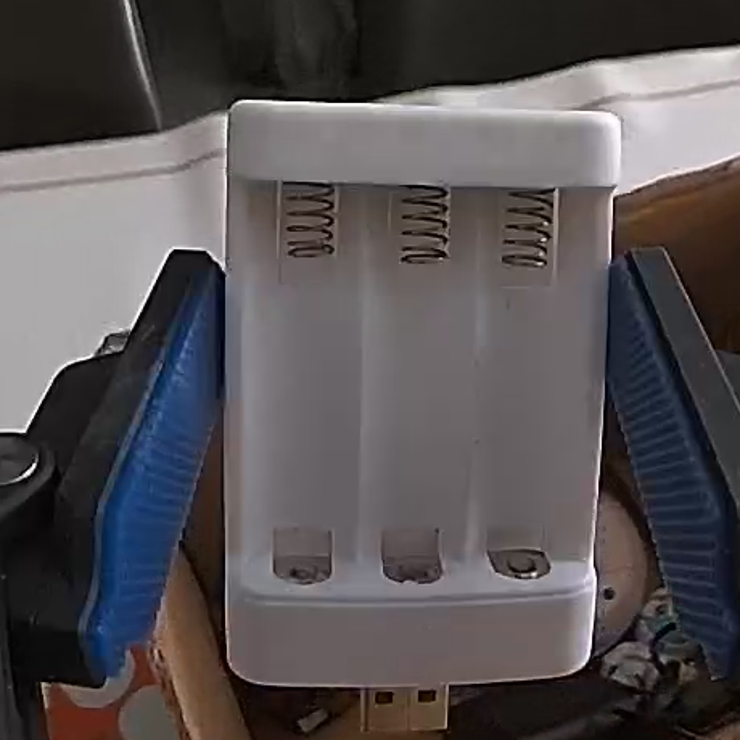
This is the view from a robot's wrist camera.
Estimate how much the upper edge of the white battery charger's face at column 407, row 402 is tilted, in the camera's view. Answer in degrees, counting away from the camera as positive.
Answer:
-2
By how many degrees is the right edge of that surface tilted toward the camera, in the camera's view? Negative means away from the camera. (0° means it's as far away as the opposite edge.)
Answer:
-3
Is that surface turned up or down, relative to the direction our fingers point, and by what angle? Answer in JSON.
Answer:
{"direction": "up", "degrees": 35}
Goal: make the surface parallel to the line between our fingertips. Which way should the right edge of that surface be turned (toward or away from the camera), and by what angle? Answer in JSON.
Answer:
{"turn": "toward", "degrees": 2}
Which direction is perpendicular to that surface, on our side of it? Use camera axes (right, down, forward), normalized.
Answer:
x=0.01, y=0.01, z=-1.00
